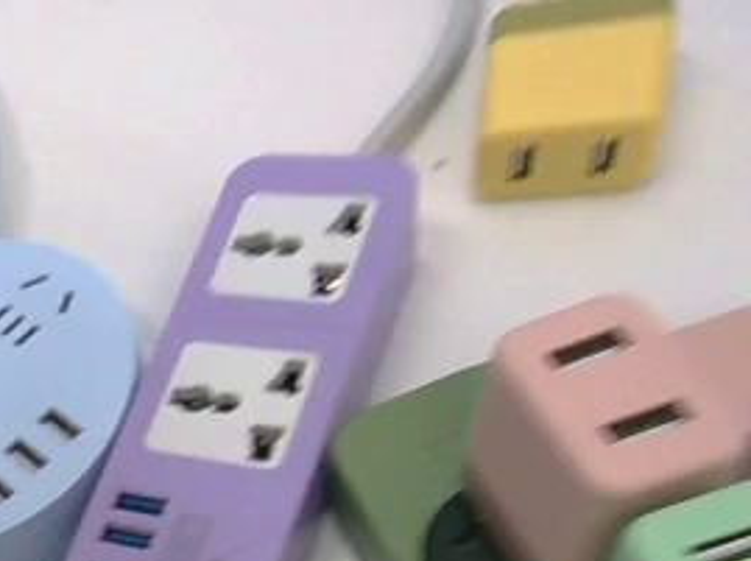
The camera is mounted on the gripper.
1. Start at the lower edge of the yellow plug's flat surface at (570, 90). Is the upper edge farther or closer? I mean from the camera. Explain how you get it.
Normal (right, down, forward): (-0.09, -0.59, -0.81)
Result: Farther.
